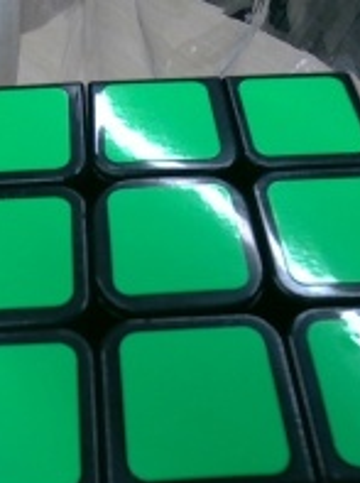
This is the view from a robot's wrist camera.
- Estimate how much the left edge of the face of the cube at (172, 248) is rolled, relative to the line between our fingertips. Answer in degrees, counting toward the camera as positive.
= -3
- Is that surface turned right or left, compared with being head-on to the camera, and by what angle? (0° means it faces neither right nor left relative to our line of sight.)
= 5° right
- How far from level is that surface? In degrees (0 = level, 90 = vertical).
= 8°
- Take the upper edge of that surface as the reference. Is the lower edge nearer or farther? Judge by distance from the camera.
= nearer
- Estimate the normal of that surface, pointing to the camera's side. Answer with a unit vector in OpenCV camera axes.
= x=0.08, y=-0.58, z=-0.81
